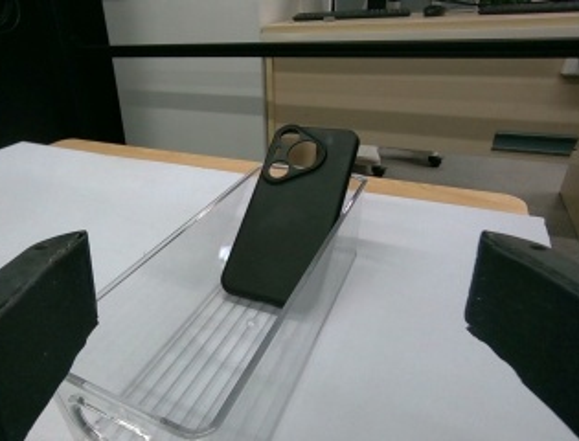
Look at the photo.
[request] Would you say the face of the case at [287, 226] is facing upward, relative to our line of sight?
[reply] yes
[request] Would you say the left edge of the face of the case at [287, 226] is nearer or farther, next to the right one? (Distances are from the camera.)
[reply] farther
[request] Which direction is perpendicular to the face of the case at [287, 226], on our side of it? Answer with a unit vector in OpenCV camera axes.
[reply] x=-0.20, y=-0.45, z=-0.87
